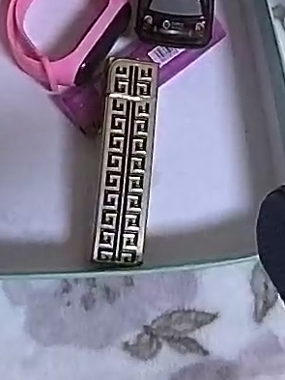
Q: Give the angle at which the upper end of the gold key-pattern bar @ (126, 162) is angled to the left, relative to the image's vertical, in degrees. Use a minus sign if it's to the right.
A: -5
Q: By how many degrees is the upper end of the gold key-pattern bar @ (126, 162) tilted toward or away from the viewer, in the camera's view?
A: 7 deg away
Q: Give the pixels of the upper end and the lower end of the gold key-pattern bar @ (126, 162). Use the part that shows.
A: (133, 58) and (116, 265)
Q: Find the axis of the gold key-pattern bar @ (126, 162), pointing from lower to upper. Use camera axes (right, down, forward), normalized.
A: (0.07, -0.99, 0.08)
